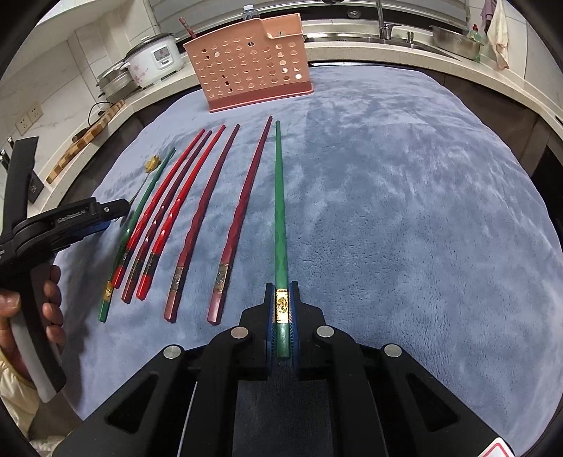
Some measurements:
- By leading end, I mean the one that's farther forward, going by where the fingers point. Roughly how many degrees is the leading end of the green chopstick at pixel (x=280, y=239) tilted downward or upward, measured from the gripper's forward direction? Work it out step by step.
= Ends: upper (x=278, y=120); lower (x=283, y=358)
Axis, lower to upper (right, down, forward): x=-0.02, y=-0.77, z=0.64
Fingers: x=0.00, y=-0.22, z=0.98
Result: up by 38 degrees
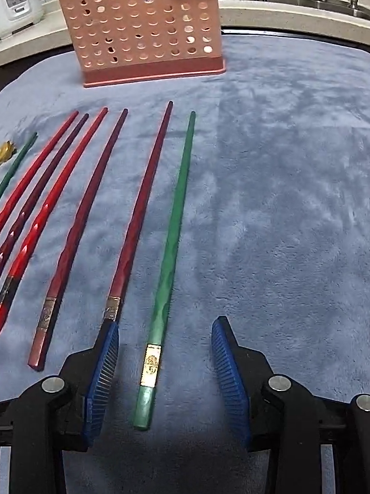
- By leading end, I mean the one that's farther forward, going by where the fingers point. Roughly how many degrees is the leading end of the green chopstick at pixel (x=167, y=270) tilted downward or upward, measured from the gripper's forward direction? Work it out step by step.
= Ends: upper (x=193, y=111); lower (x=139, y=429)
Axis, lower to upper (right, down, forward): x=0.11, y=-0.81, z=0.58
Fingers: x=-0.07, y=-0.23, z=0.97
Result: up by 41 degrees
